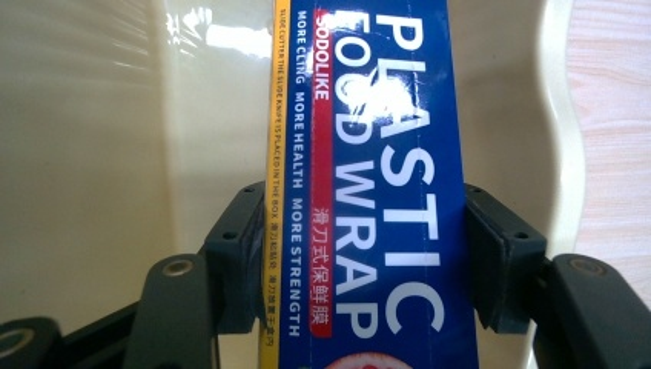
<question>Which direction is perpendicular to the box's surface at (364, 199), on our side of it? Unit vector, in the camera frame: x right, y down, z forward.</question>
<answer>[0.07, -0.19, -0.98]</answer>
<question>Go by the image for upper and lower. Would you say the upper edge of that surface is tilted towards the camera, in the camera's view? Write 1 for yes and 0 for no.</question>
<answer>0</answer>
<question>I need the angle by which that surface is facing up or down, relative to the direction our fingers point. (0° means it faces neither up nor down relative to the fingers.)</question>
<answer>Up by 28 deg.</answer>
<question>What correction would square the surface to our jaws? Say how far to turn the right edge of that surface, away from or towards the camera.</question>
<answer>Turn it towards the camera by 4 deg.</answer>
